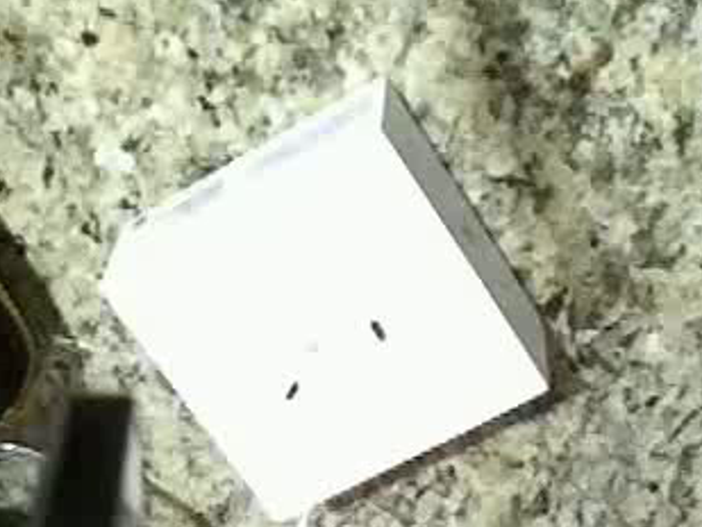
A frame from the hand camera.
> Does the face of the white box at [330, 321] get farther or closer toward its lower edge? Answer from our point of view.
Farther.
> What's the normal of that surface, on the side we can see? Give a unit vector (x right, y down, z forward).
x=-0.04, y=0.42, z=-0.91
